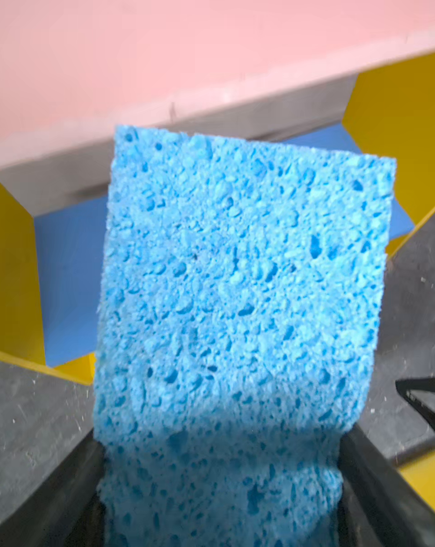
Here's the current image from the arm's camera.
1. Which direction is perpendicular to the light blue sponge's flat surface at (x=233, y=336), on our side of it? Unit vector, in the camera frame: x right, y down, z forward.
(0.04, 0.05, -1.00)
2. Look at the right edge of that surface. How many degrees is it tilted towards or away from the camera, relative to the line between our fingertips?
2 degrees away.
